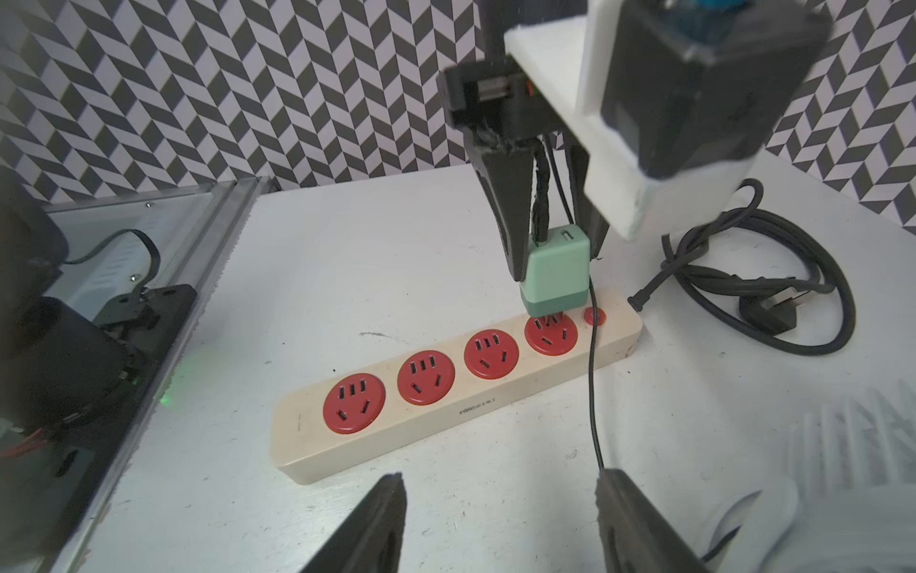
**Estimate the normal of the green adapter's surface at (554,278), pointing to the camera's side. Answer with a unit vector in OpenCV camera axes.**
[0.10, 0.54, -0.84]

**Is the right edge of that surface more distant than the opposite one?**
yes

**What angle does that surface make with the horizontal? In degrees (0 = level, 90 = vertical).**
79°

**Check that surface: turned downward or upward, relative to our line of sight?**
down

